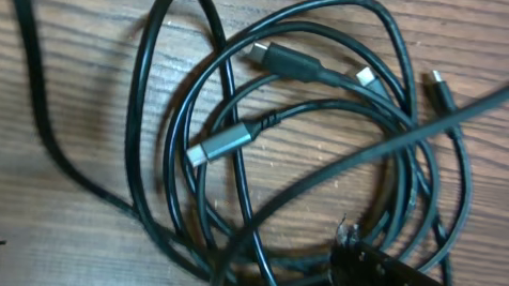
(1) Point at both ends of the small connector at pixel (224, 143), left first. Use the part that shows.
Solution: (188, 159) and (260, 126)
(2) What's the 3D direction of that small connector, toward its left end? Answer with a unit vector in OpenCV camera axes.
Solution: [-0.88, 0.42, -0.23]
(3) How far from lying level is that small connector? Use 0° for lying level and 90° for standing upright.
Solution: 7°.
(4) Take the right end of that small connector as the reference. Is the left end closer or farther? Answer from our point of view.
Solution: Closer.
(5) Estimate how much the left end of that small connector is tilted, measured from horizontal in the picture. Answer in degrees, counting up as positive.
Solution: -25
